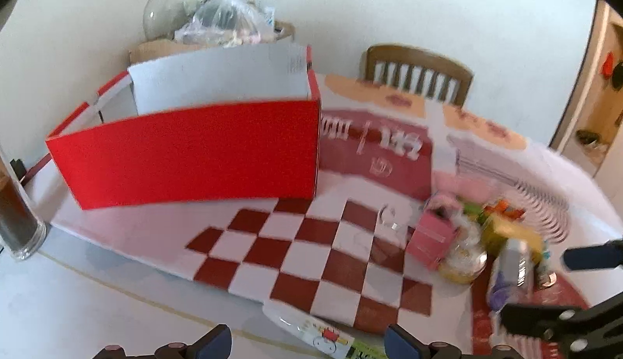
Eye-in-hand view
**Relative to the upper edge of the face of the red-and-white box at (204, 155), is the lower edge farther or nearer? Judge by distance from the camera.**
farther

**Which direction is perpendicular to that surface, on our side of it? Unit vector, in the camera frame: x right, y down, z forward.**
(0.04, 0.67, -0.74)

